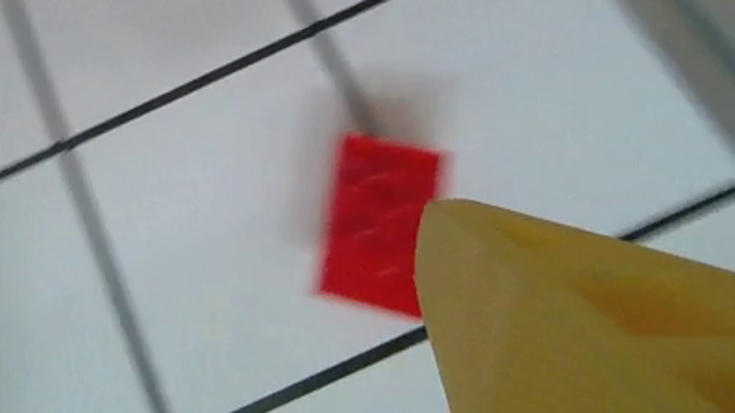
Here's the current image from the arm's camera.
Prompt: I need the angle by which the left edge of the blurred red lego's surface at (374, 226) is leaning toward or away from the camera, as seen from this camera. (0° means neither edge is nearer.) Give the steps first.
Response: Normal (right, down, forward): [0.11, -0.09, -0.99]
Result: toward by 7°

